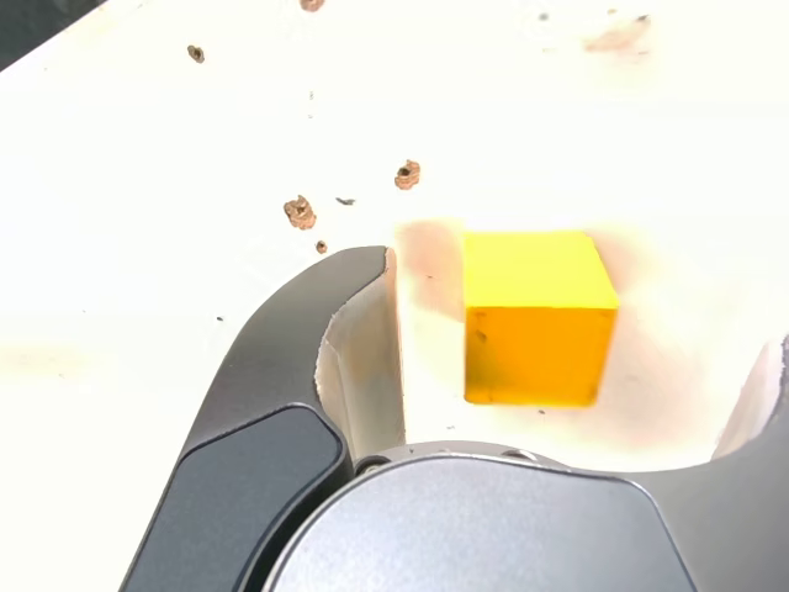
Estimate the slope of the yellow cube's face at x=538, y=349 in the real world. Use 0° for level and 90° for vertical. 4 degrees
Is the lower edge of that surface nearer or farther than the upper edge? farther
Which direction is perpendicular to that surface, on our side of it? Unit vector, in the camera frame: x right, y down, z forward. (-0.10, 0.53, -0.84)
